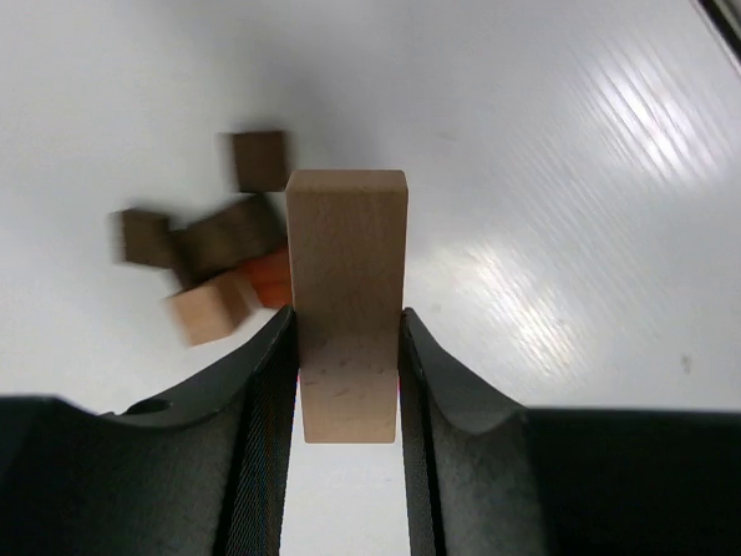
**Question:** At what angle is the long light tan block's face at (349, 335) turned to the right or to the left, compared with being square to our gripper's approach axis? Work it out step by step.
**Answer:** Normal (right, down, forward): (0.02, 0.46, -0.89)
Fingers: (0.01, -0.79, 0.61)
Result: To the right by 2 degrees

